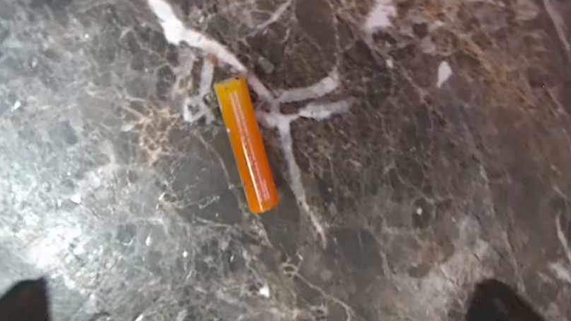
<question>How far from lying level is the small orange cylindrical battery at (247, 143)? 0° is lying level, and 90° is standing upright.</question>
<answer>0 degrees.</answer>
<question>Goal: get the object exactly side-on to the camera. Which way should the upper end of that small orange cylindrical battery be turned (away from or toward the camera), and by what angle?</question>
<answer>Turn it 19 degrees away from the camera.</answer>
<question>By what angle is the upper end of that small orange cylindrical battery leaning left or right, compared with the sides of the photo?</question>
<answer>15 degrees left.</answer>
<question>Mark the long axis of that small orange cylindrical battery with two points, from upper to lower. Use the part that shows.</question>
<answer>(229, 78) and (266, 211)</answer>
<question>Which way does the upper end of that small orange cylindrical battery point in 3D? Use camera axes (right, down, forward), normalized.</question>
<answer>(-0.26, -0.89, -0.37)</answer>
